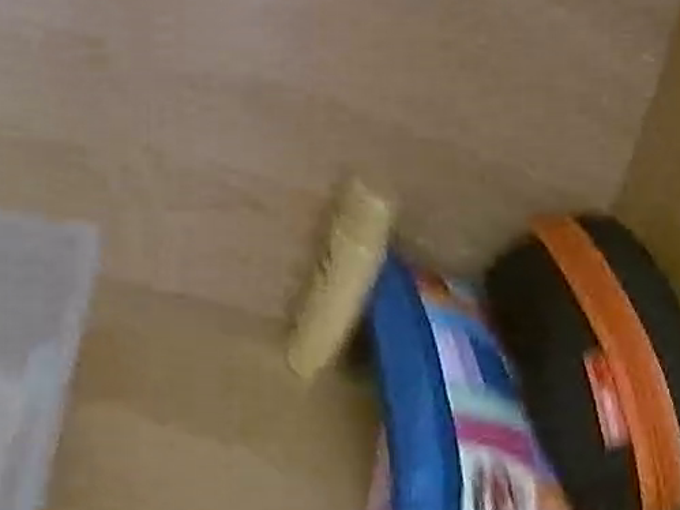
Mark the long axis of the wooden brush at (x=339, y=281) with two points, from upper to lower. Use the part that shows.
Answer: (x=375, y=185) and (x=299, y=377)
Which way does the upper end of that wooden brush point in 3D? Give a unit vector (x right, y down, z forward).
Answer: [0.36, -0.85, -0.38]
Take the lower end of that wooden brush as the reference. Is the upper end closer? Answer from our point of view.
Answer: Yes
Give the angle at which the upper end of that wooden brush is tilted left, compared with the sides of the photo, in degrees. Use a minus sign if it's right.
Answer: -22
